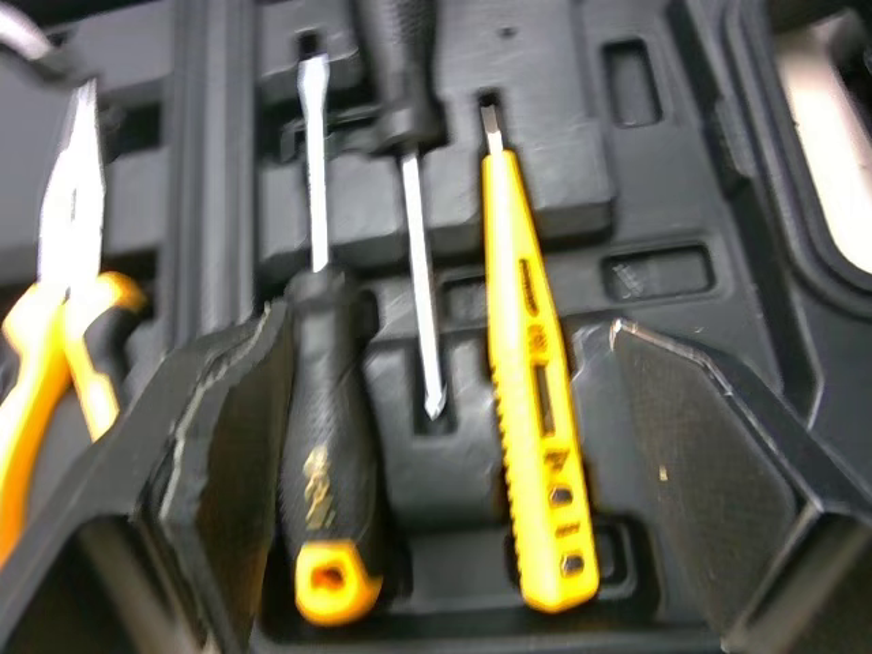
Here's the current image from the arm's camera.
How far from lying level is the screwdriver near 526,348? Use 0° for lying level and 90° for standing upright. 3 deg
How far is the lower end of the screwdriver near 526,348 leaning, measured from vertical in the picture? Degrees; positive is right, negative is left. 8
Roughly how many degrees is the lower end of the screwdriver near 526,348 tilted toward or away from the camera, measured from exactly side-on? 13 deg toward the camera
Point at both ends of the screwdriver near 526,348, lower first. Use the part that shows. 562,611 and 489,97
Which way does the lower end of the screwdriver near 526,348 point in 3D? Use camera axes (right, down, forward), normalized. [0.10, 0.96, -0.24]
